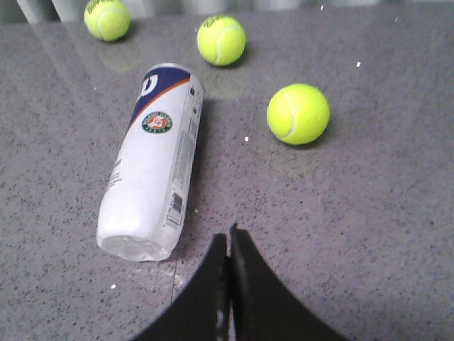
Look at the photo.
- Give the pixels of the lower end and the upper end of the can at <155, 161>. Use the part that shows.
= <131, 260> and <177, 64>
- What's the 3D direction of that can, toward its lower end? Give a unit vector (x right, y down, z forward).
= (-0.06, 0.81, -0.58)
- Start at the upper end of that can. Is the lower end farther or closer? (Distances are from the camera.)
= closer
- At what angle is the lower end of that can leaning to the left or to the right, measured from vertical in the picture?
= 13 degrees left
